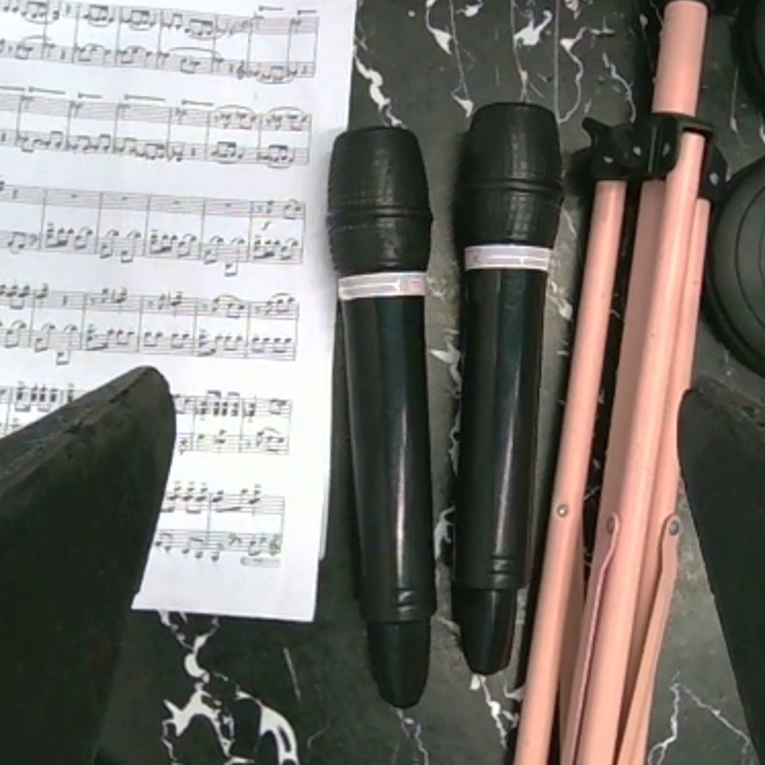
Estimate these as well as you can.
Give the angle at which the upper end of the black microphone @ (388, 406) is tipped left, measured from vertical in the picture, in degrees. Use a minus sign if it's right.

4

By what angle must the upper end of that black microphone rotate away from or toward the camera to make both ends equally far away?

turn it away from the camera by 6 degrees

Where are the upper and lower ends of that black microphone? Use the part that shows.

(370, 128) and (408, 706)

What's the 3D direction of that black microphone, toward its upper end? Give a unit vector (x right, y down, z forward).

[-0.07, -1.00, -0.07]

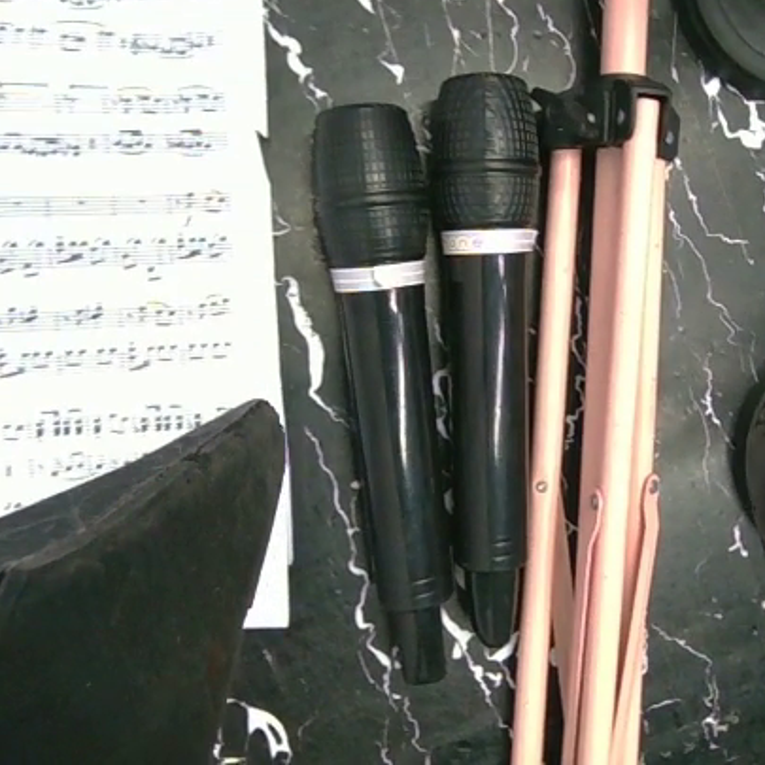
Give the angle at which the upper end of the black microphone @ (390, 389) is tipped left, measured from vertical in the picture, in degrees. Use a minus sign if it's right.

6

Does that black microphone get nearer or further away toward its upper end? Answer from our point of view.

nearer

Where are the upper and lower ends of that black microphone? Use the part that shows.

(359, 105) and (424, 684)

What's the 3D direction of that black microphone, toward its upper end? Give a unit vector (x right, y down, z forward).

[-0.11, -0.98, -0.19]

